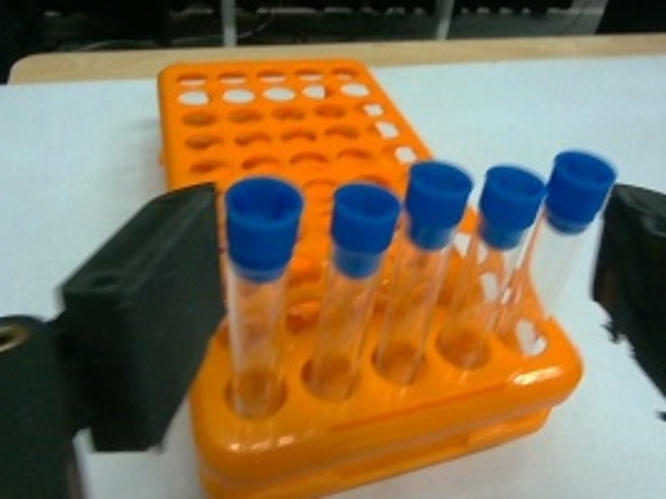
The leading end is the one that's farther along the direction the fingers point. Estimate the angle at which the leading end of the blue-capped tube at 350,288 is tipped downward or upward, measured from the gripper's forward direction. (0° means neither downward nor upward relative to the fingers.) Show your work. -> Ends: lower 326,398; upper 372,185
Axis, upper to lower (right, down, forward): (-0.13, 0.74, 0.66)
Fingers: (0.05, -0.39, 0.92)
Result: 71° down.
